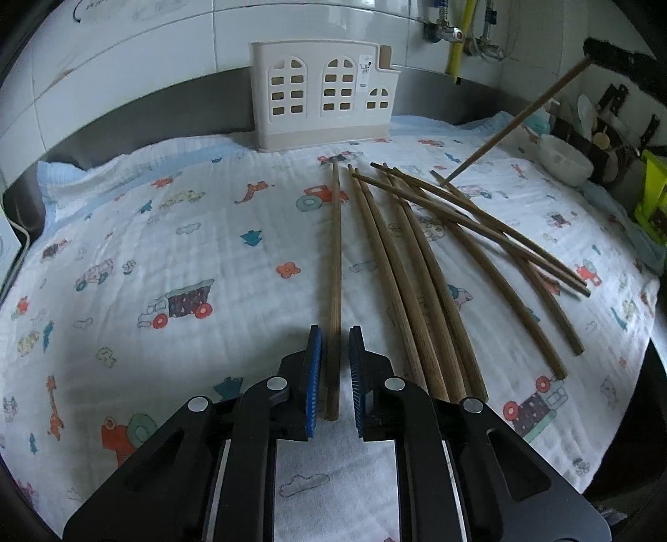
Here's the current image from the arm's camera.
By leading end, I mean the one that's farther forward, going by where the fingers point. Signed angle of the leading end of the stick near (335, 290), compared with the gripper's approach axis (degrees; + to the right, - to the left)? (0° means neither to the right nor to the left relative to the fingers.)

1

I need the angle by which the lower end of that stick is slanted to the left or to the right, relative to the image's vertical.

1° left

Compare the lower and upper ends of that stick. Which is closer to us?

lower

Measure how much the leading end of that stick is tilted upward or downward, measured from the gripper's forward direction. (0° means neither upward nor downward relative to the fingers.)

33° up

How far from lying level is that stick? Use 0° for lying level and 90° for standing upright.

0°

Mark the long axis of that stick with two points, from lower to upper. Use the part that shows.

(333, 420) and (337, 160)

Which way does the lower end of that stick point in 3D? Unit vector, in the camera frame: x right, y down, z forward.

(-0.02, 0.75, -0.66)

